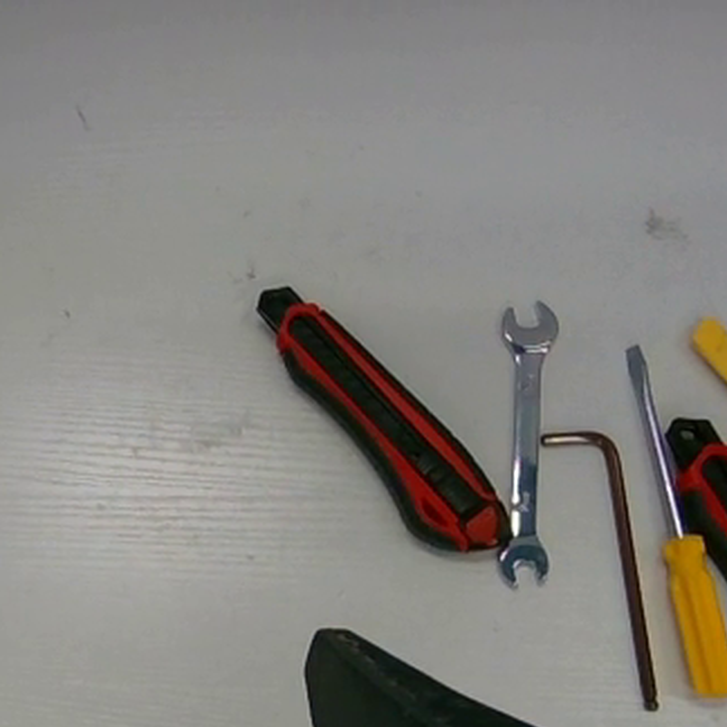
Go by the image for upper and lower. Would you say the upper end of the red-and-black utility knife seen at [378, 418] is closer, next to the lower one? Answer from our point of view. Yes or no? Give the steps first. Ends: upper [268, 288]; lower [492, 552]
Axis, lower to upper (right, down, forward): x=-0.63, y=-0.73, z=0.26
Result: No.
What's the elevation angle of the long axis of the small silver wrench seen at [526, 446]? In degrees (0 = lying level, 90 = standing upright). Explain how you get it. Ends: upper [530, 302]; lower [522, 587]
Axis, lower to upper (right, down, forward): x=0.03, y=-0.91, z=0.40
Up: x=0.12, y=-0.39, z=-0.91
Result: 1 degree.
